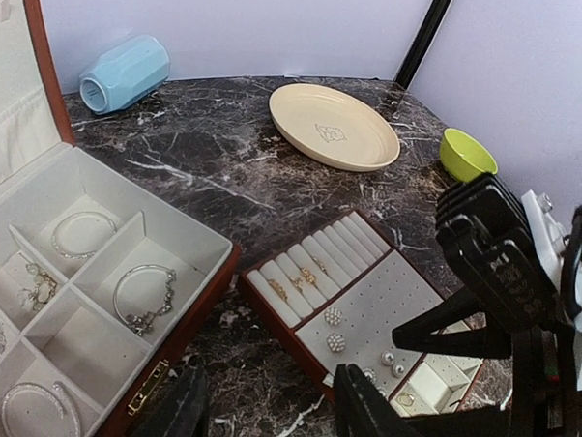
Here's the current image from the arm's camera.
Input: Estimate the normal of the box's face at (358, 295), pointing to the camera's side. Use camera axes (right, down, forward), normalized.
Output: x=0.28, y=-0.65, z=-0.71
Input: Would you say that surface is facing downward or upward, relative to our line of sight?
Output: Upward
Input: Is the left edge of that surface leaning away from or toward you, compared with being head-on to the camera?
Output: Toward me
